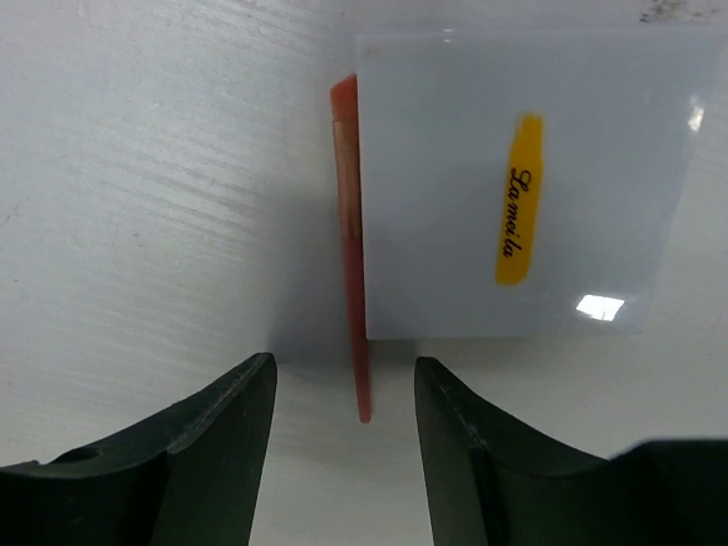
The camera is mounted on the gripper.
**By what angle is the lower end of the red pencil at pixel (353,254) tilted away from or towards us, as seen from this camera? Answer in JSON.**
{"direction": "away", "degrees": 31}

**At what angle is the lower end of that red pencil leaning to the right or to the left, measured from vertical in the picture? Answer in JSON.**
{"direction": "right", "degrees": 4}

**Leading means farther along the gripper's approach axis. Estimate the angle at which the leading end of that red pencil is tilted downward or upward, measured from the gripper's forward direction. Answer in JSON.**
{"direction": "up", "degrees": 73}

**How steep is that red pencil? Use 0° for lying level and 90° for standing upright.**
3°.

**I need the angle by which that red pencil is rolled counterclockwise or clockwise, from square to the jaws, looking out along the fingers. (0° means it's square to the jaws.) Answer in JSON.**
{"direction": "CCW", "degrees": 3}

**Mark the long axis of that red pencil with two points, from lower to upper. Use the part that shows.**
(364,422) and (340,75)

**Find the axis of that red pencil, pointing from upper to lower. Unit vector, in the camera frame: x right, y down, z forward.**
[0.05, 0.87, 0.49]

